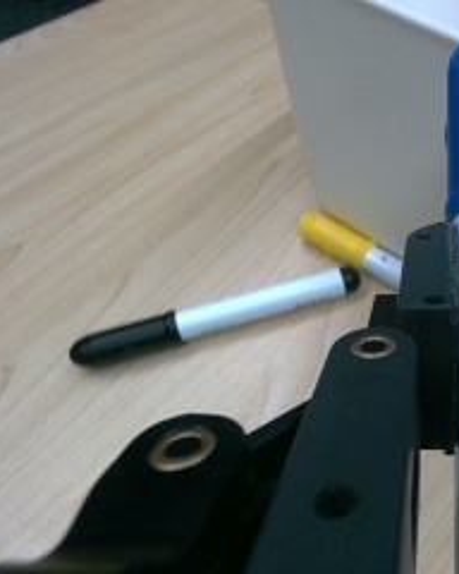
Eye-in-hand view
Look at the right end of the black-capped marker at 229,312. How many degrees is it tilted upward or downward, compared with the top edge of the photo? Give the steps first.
Ends: right 359,275; left 70,357
Result: 16 degrees up.
